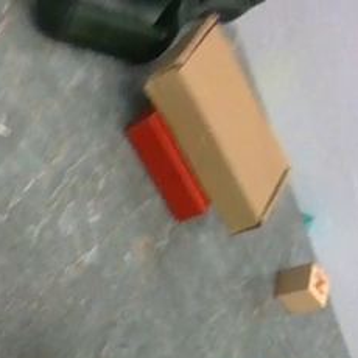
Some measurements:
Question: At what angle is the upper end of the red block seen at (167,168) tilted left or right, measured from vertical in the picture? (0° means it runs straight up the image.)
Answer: 30 degrees left

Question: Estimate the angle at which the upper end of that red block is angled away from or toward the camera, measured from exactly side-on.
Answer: 14 degrees toward

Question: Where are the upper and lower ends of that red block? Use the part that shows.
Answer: (139,119) and (195,216)

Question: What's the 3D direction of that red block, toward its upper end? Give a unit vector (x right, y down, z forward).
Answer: [-0.49, -0.83, -0.27]

